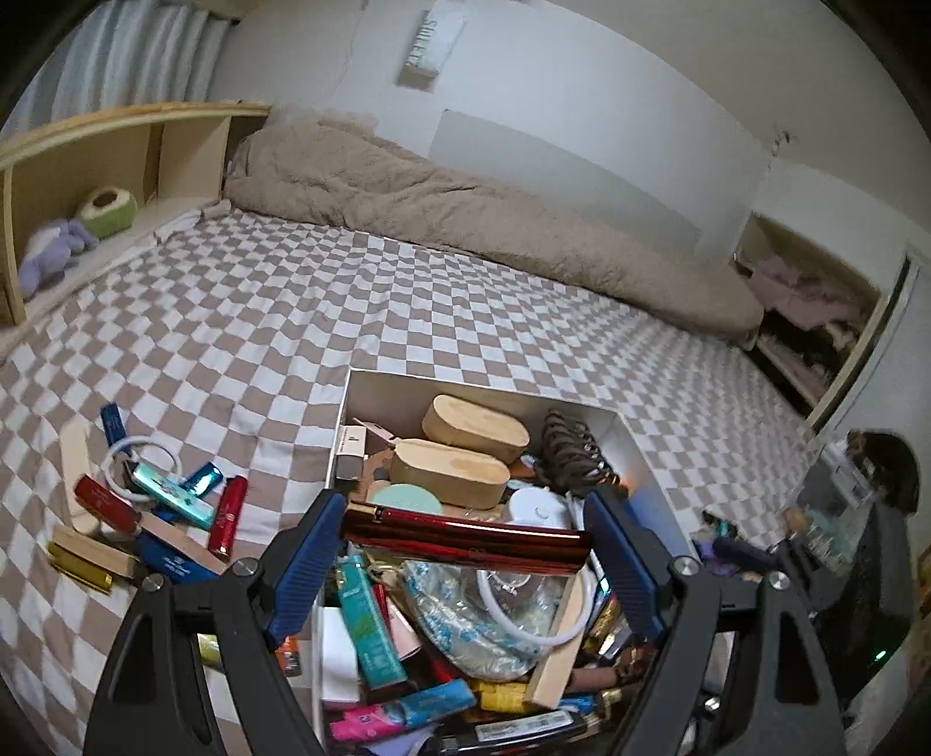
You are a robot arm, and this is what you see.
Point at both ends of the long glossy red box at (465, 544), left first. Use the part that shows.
(343, 520) and (589, 555)
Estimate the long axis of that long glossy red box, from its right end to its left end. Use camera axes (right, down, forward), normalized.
[-0.99, -0.15, 0.01]
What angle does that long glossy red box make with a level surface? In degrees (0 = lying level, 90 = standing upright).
12°
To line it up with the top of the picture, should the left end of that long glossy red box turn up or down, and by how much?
Turn it down by 8°
